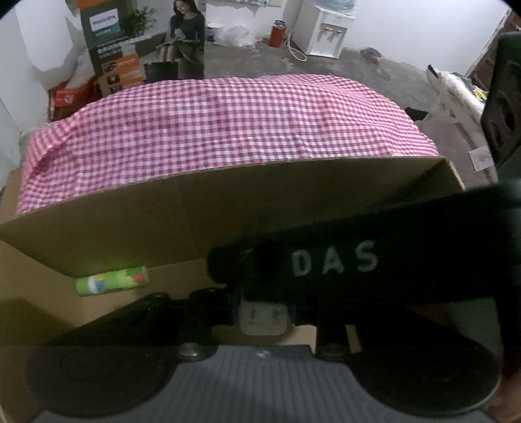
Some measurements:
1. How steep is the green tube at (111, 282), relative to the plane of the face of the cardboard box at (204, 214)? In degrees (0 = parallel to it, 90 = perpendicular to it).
4 degrees.
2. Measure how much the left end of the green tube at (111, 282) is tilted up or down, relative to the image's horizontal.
Down by 12 degrees.
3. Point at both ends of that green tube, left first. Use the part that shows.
(75, 290) and (148, 274)
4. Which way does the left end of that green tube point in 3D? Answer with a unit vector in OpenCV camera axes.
[-0.94, 0.21, -0.27]
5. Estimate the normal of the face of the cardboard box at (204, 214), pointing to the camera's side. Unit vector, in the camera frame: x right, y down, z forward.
[0.25, 0.84, -0.48]
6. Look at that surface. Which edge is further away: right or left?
The right edge.
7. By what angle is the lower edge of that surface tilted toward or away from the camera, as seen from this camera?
Away from the camera by 59 degrees.
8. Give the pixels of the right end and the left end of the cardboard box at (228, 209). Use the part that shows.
(459, 171) and (3, 260)
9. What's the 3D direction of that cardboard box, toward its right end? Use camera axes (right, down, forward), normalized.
[0.97, -0.19, 0.15]
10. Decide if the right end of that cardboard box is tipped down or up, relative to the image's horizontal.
Up.
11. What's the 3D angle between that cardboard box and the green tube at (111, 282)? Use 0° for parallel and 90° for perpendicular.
7 degrees.
